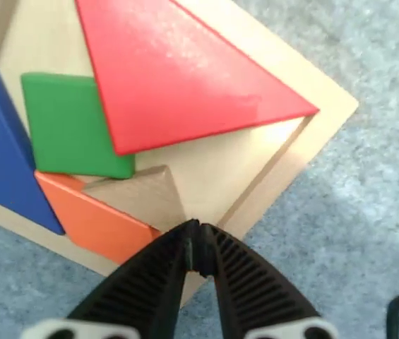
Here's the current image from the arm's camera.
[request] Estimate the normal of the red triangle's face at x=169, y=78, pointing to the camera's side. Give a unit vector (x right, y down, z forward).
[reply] x=-0.01, y=0.30, z=-0.95
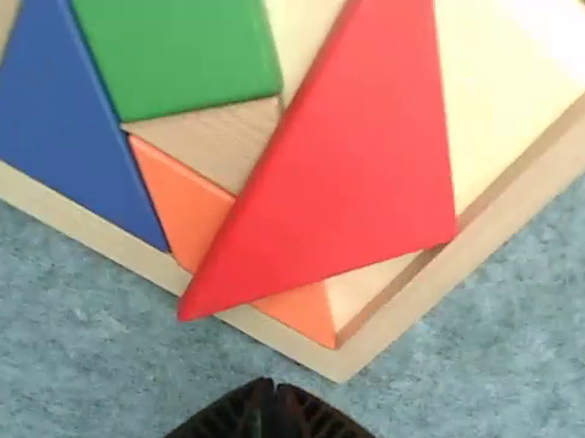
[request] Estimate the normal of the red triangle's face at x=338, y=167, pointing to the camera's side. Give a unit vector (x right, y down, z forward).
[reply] x=0.02, y=0.46, z=-0.89
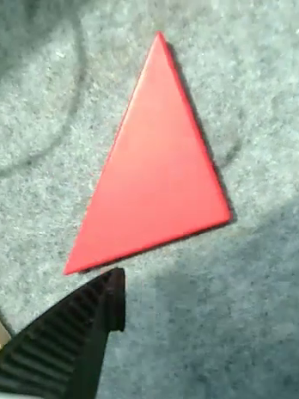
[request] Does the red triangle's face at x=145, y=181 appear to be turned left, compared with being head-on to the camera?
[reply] Yep
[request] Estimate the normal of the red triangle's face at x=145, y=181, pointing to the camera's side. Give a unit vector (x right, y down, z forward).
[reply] x=-0.19, y=0.13, z=-0.97
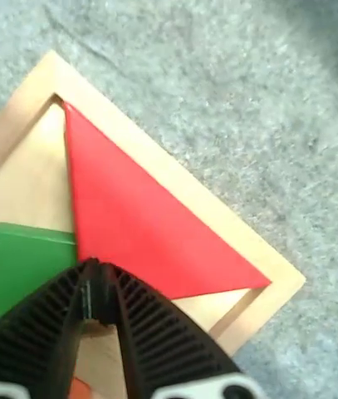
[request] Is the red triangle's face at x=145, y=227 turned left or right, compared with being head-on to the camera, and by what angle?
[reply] Right by 7°
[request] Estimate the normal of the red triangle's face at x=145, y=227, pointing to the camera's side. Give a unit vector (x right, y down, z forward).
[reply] x=0.18, y=0.19, z=-0.97
